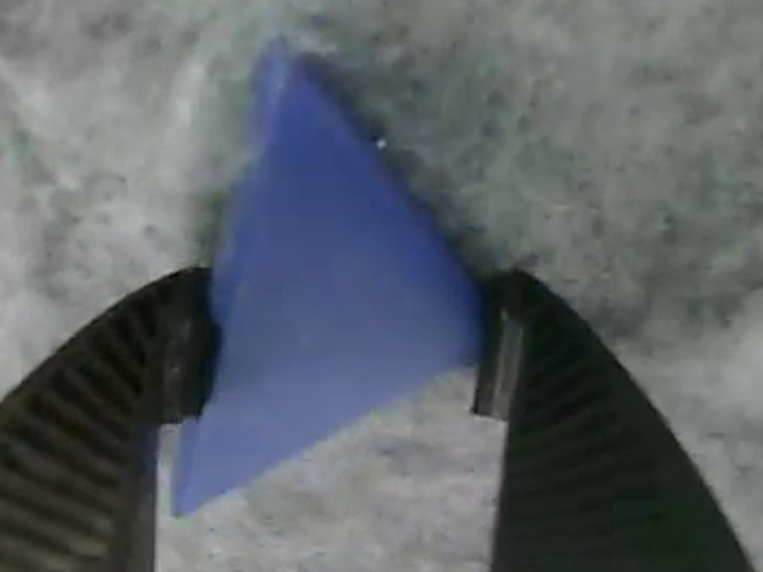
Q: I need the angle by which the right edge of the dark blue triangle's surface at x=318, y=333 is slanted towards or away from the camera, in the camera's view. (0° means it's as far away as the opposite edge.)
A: 2 degrees away
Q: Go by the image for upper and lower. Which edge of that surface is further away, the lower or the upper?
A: lower
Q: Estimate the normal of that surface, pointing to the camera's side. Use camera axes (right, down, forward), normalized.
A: [0.08, 0.59, -0.80]
